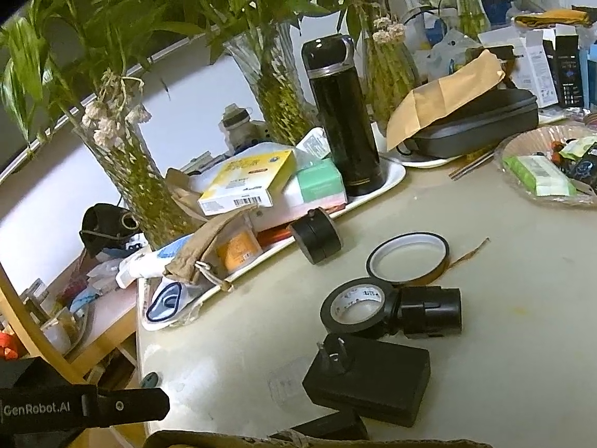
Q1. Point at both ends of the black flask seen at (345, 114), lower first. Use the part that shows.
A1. (366, 194) and (324, 36)

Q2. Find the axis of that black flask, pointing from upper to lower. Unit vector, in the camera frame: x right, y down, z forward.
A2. x=0.34, y=0.84, z=0.42

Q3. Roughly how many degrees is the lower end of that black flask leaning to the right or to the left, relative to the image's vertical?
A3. To the right by 15°

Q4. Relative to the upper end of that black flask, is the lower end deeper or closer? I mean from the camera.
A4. Deeper

